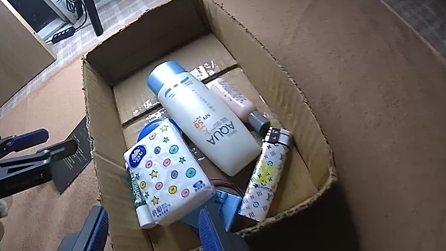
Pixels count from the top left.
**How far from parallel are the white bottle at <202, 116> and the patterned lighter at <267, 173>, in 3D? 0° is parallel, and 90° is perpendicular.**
60°

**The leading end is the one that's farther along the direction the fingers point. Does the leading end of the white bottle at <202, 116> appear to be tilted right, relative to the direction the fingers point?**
no

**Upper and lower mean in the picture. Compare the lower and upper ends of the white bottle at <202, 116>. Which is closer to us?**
the lower end

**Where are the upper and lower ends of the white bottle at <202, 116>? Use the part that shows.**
<155, 67> and <247, 166>

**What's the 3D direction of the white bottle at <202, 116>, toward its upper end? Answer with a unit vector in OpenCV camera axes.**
x=-0.62, y=-0.65, z=0.44

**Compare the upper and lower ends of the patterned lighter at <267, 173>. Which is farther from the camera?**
the upper end

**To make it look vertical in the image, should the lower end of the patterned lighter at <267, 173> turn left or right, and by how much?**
turn it right by 20°

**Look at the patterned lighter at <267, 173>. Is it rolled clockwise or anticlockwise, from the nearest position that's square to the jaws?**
clockwise

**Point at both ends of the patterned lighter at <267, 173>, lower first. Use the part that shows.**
<249, 218> and <282, 128>

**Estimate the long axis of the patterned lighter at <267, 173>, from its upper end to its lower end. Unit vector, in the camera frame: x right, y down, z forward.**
x=-0.37, y=0.84, z=-0.39

